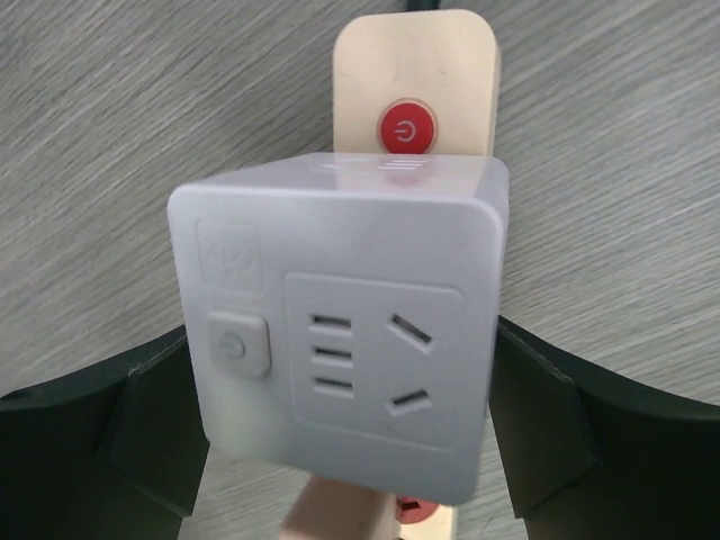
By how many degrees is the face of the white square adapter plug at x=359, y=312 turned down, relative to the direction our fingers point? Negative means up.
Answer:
-31
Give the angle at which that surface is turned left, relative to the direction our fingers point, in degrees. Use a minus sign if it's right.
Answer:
17
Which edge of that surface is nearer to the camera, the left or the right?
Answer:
Right.
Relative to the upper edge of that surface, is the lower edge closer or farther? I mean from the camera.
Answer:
Farther.
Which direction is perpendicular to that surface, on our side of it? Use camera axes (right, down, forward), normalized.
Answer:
x=-0.26, y=0.32, z=-0.91
